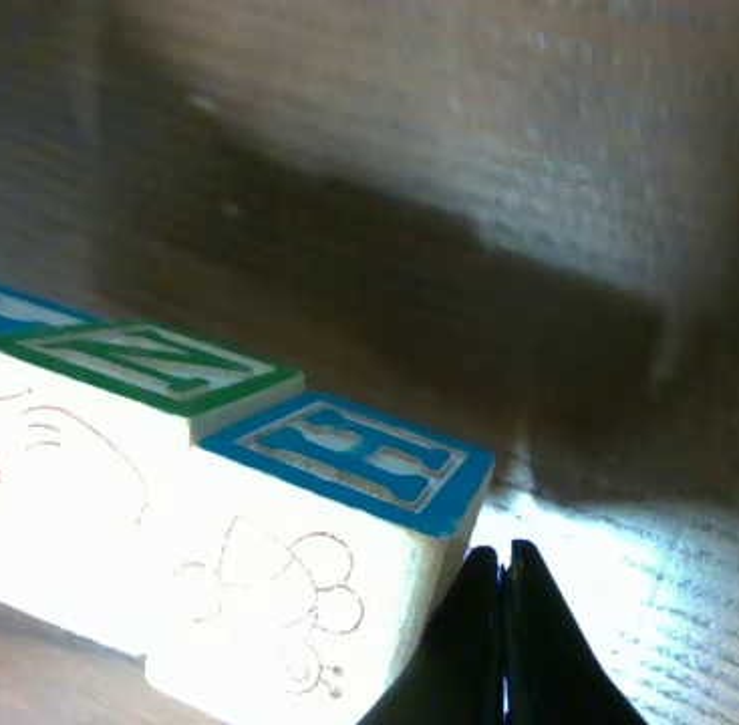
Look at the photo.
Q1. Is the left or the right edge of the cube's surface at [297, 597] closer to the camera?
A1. right

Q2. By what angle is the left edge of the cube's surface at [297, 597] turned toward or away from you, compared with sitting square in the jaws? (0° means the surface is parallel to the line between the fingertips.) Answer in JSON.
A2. {"direction": "away", "degrees": 14}

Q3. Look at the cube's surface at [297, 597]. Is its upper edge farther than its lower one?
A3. nope

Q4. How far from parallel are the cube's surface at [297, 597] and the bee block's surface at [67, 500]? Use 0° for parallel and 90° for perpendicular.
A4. 1°

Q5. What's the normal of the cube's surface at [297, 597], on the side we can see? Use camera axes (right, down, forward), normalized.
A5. (-0.42, 0.17, -0.89)

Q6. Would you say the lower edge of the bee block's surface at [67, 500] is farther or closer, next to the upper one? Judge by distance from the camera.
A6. farther

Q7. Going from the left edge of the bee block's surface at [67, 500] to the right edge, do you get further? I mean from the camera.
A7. nope

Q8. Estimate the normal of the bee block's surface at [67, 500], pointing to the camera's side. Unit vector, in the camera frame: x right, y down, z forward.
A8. (-0.39, 0.17, -0.90)

